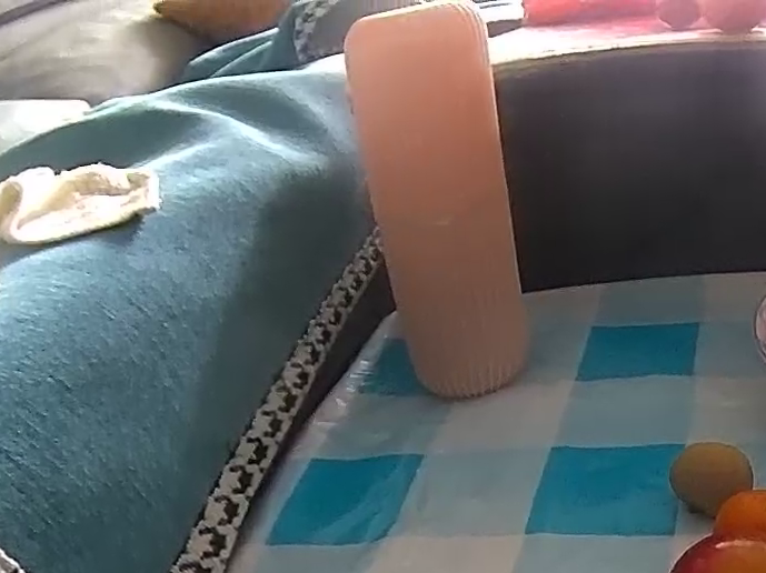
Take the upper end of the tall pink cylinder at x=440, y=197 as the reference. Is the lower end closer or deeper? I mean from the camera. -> Deeper
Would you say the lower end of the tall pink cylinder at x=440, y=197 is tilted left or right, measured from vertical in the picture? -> Right
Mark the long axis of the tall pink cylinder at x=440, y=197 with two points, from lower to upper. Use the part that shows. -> x=476, y=396 and x=412, y=3
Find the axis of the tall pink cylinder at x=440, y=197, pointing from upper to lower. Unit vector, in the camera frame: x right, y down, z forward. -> [0.24, 0.91, 0.34]
